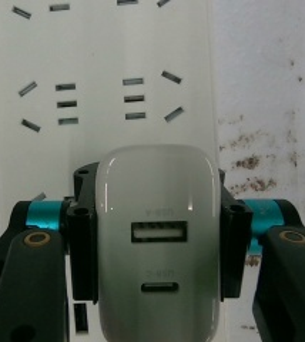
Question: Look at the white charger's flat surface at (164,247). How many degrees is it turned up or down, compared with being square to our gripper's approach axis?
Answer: up by 14 deg

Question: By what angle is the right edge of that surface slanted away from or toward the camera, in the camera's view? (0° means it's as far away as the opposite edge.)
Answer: away by 8 deg

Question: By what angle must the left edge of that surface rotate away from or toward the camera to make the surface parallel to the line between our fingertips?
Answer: turn it toward the camera by 2 deg

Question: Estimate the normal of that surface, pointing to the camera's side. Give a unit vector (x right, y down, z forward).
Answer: [0.10, 0.07, -0.99]

